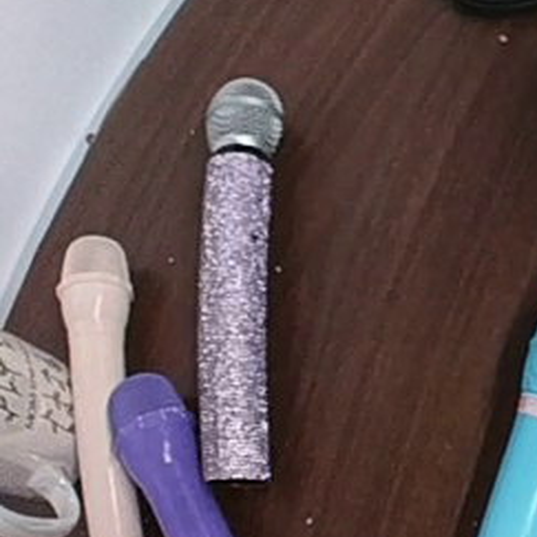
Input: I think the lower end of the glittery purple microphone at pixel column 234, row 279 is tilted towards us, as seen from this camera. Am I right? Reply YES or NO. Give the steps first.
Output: Ends: lower column 238, row 480; upper column 252, row 79
Axis, upper to lower (right, down, forward): x=-0.03, y=0.94, z=-0.34
Result: YES
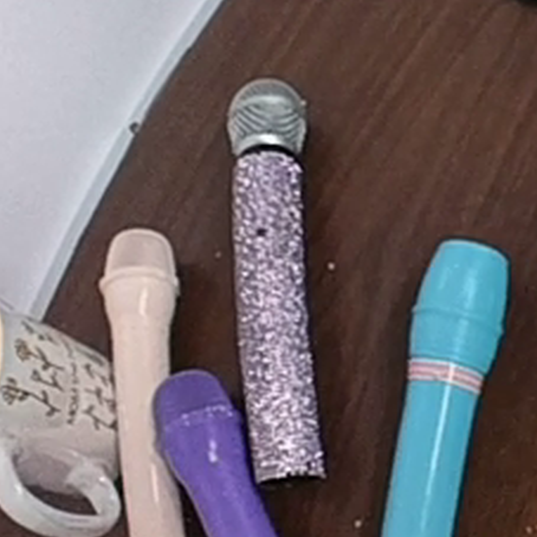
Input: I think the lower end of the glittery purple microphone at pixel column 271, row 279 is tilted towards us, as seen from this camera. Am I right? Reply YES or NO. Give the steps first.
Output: Ends: lower column 289, row 479; upper column 272, row 79
Axis, upper to lower (right, down, forward): x=0.03, y=0.91, z=-0.42
Result: YES
